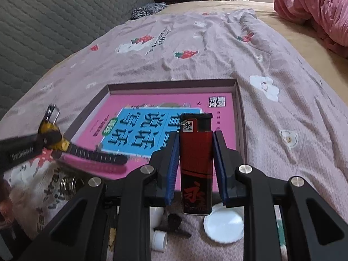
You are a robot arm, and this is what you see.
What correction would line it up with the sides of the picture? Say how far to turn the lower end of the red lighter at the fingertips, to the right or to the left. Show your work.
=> Ends: lower (195, 214); upper (196, 113)
Result: 0 deg
